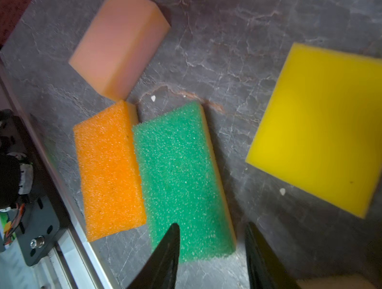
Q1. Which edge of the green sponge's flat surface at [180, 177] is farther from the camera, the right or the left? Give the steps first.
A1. Normal (right, down, forward): [-0.42, -0.13, -0.90]
Result: The left edge

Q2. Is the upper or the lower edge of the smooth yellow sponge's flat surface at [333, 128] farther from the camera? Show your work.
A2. Normal (right, down, forward): [-0.42, -0.15, -0.89]
Result: The upper edge

